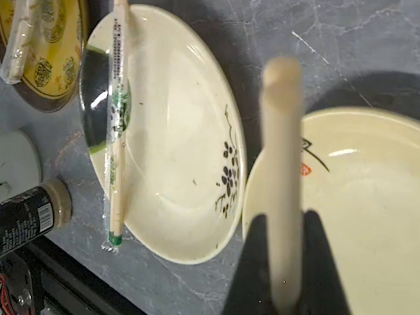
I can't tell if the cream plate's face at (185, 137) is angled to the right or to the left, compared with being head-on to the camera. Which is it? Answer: Left
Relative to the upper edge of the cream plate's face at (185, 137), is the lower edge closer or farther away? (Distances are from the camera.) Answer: Farther away
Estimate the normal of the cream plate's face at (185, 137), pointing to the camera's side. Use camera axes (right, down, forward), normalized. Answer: x=-0.68, y=0.38, z=-0.63
